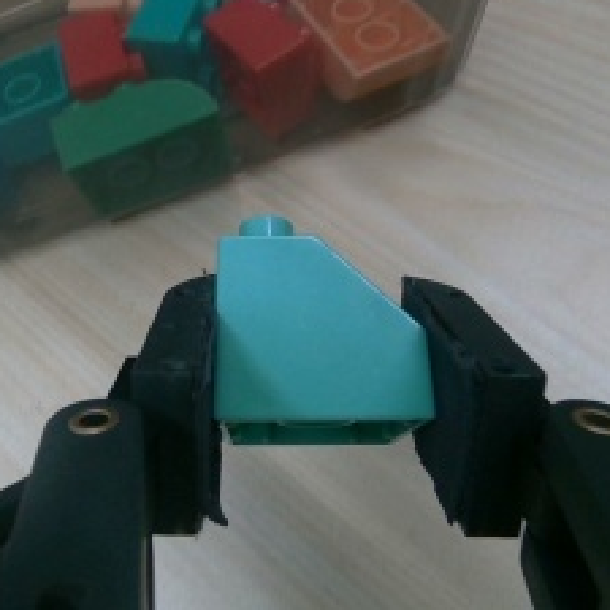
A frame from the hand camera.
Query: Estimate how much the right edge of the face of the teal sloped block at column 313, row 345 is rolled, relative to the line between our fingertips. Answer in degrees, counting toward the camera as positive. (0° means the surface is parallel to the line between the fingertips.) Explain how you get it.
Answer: Normal (right, down, forward): x=0.05, y=-0.44, z=-0.90
Line between the fingertips: x=1.00, y=0.00, z=0.08
Result: 1
